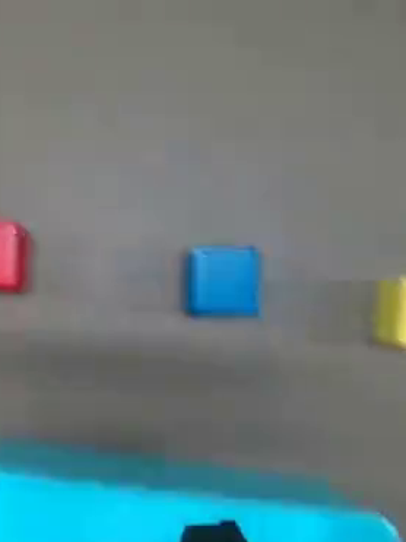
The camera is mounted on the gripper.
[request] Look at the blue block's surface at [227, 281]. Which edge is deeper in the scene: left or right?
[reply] the right edge
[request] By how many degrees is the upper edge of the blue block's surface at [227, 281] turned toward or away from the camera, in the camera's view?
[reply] 3 deg away from the camera
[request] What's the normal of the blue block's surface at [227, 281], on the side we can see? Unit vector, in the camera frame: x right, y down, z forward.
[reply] (0.13, -0.07, -0.99)
